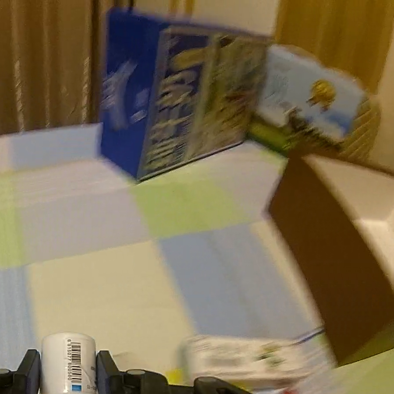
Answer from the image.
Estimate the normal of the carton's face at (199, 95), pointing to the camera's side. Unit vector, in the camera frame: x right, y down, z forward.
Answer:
(0.73, 0.56, -0.39)
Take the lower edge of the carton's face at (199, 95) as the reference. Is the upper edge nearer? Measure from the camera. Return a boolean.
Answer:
True
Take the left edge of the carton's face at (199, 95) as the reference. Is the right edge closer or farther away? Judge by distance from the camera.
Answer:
Farther away.
